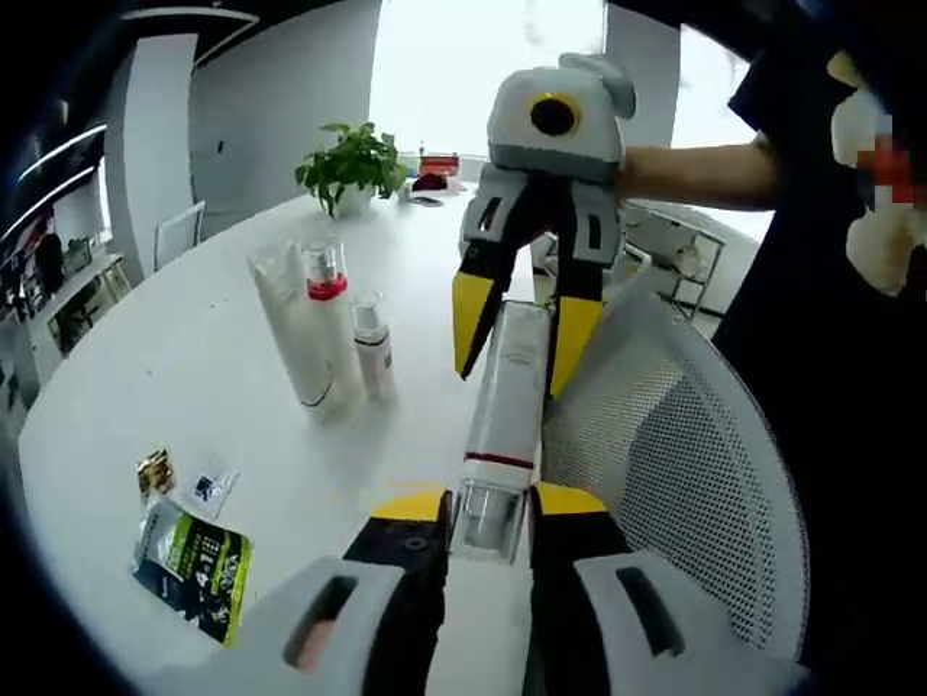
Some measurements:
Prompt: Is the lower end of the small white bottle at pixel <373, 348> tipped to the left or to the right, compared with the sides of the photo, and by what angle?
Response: 10° to the right

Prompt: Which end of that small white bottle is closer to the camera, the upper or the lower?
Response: The upper end

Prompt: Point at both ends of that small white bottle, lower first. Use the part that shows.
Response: <384, 402> and <365, 294>

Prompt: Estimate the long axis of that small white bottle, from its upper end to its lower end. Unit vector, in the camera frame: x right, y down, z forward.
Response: (-0.02, 0.81, 0.59)

